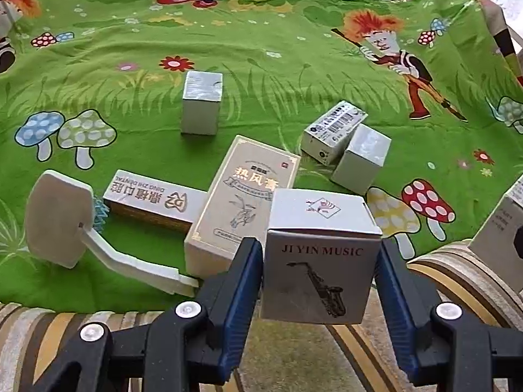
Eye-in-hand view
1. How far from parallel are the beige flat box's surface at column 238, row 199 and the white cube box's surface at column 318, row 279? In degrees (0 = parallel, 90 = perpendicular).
56°.
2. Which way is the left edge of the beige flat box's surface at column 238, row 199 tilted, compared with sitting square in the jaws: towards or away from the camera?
Towards.
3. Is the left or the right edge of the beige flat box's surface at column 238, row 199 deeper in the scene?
Right.
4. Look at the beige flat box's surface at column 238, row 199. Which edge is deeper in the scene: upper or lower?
Upper.
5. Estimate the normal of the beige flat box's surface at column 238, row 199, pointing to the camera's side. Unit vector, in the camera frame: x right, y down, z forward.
x=0.18, y=-0.55, z=-0.81
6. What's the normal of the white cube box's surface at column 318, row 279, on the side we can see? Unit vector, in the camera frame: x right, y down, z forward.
x=-0.10, y=0.34, z=-0.93
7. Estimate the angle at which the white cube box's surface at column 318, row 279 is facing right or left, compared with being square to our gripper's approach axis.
Right by 2°.
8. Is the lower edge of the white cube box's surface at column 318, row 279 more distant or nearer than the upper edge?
More distant.
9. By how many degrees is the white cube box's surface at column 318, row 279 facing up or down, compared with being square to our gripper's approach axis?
Up by 2°.
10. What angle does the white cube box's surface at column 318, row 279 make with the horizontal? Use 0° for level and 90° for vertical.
57°.
